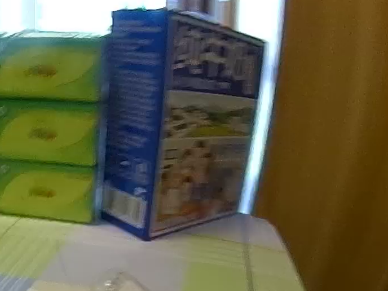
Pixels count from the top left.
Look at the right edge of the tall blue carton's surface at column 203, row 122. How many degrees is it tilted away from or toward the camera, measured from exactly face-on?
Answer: away by 55 degrees
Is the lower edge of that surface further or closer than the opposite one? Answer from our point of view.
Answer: further
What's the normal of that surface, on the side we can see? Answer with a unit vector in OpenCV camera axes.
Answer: (0.79, 0.24, -0.57)
